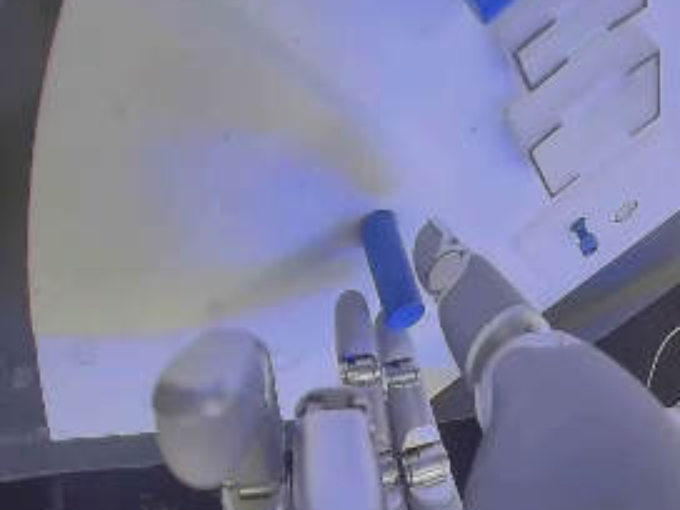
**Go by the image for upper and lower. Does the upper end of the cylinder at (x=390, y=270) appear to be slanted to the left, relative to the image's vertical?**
Yes.

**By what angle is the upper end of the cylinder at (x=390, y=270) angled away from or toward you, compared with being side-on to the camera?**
Away from me by 35 degrees.

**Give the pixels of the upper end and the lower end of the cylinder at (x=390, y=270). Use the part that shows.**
(x=373, y=212) and (x=408, y=327)

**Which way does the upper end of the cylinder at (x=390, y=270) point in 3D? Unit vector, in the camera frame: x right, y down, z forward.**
[-0.22, -0.74, 0.63]

